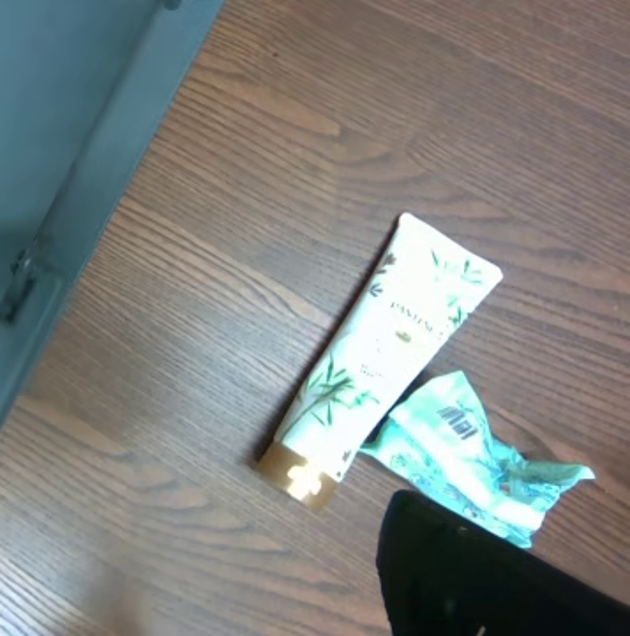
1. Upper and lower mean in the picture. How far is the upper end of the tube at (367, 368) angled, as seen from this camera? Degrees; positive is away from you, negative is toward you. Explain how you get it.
Ends: upper (458, 234); lower (283, 490)
Axis, lower to upper (right, down, forward): x=0.51, y=-0.79, z=0.34
Result: 19
